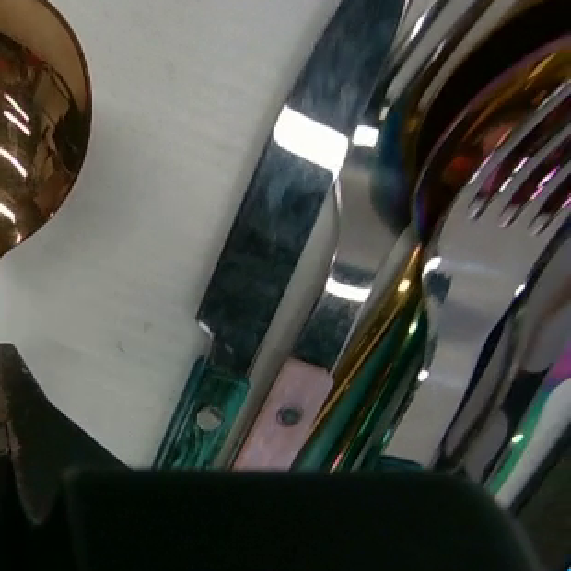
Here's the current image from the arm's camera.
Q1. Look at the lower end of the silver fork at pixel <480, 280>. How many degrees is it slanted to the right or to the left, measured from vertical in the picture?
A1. 21 degrees left

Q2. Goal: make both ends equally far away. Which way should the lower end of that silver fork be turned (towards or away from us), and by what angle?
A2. Turn it 13 degrees towards us

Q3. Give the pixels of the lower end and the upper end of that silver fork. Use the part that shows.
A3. <409, 463> and <556, 81>

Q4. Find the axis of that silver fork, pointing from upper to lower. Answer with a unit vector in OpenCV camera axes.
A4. x=-0.26, y=0.92, z=0.28

